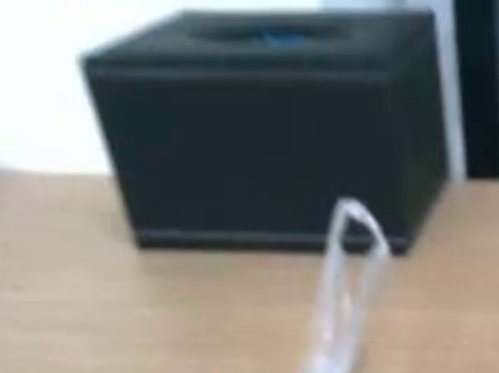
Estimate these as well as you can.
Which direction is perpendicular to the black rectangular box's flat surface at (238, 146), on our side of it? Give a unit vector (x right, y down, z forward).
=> (-0.46, 0.32, -0.83)
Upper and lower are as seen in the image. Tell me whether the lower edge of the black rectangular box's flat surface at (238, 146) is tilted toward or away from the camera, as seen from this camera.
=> away
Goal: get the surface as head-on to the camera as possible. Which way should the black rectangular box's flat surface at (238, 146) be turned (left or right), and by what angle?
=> turn it 29° right
